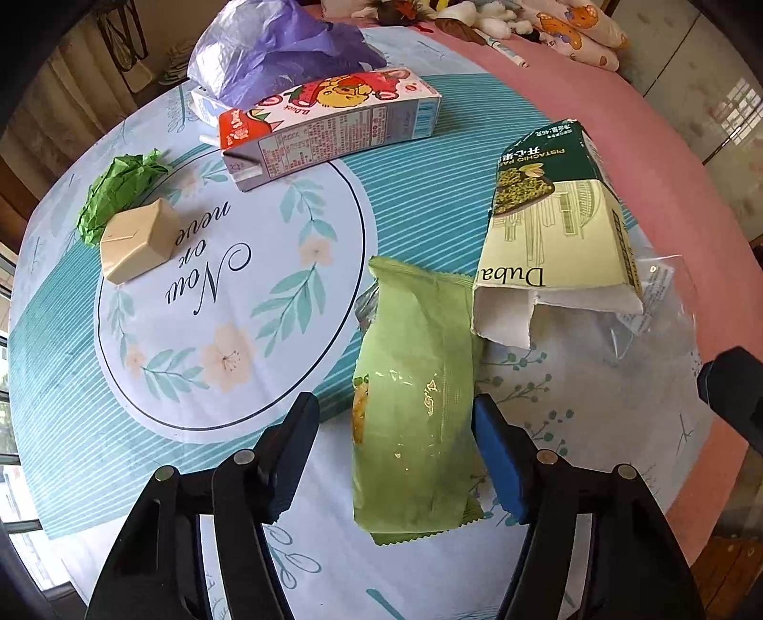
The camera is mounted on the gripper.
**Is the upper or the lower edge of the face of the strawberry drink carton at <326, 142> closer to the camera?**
upper

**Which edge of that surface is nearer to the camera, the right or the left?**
left

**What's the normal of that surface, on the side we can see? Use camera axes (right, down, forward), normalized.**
x=0.42, y=0.85, z=-0.30

